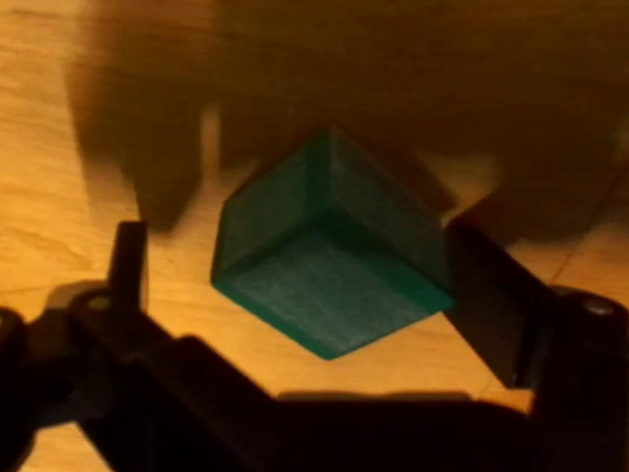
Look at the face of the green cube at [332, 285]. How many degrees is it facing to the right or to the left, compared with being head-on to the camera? 0°
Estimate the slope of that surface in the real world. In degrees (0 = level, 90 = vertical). 1°
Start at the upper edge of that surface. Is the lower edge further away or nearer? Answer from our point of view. Further away
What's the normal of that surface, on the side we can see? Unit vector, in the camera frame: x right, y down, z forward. (-0.01, 0.69, -0.72)
